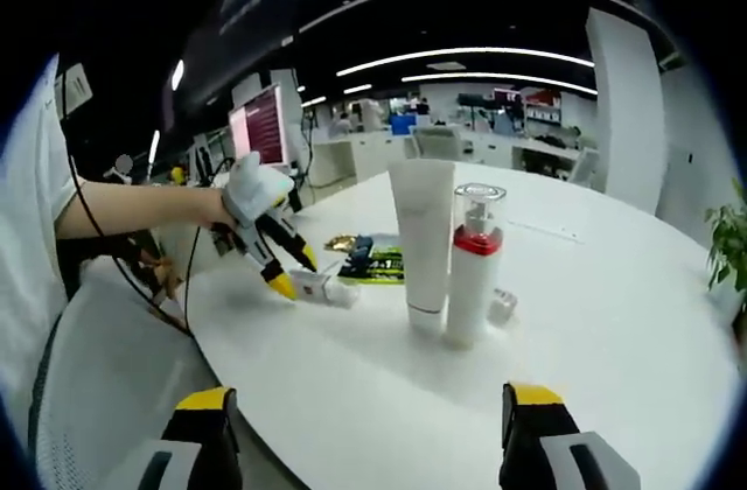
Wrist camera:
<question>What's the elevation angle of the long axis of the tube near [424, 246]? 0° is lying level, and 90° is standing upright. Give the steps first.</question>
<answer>Ends: lower [423, 333]; upper [421, 159]
Axis, upper to lower (right, down, forward): x=0.11, y=0.90, z=0.42
Up: x=-0.13, y=-0.87, z=-0.48
Result: 86 degrees</answer>
